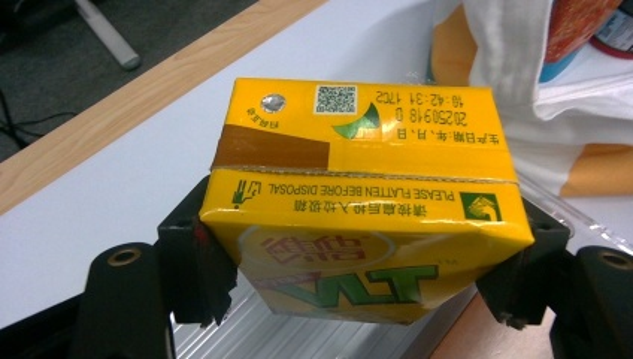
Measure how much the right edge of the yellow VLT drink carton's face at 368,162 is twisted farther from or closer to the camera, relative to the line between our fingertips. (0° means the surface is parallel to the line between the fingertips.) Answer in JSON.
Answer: {"direction": "closer", "degrees": 2}
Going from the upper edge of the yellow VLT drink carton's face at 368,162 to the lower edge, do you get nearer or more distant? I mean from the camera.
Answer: Nearer
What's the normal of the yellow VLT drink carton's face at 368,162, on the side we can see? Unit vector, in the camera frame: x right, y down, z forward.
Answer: [-0.03, -0.45, -0.89]
